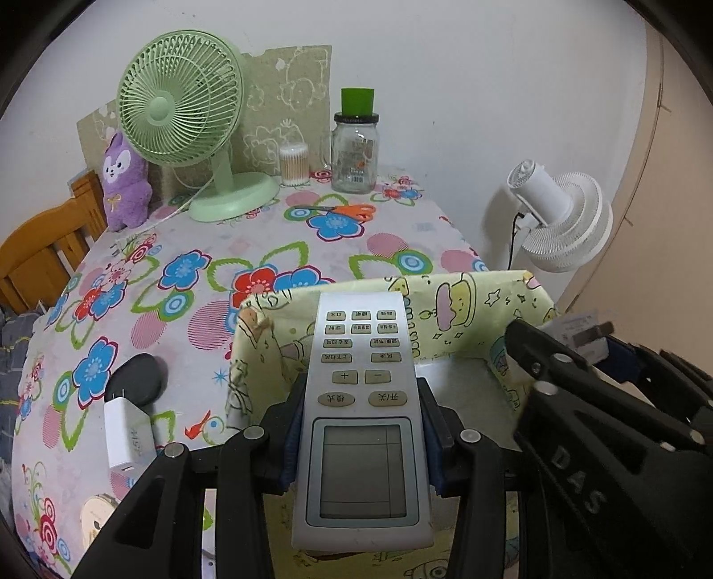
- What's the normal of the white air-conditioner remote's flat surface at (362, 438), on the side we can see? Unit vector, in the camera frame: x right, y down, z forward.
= (-0.03, -0.78, -0.63)
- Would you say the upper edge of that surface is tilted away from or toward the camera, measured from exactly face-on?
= away
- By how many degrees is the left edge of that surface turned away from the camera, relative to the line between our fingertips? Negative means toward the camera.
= 2
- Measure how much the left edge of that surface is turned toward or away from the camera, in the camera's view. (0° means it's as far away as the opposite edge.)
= 1° away
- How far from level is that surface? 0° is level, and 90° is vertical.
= 7°
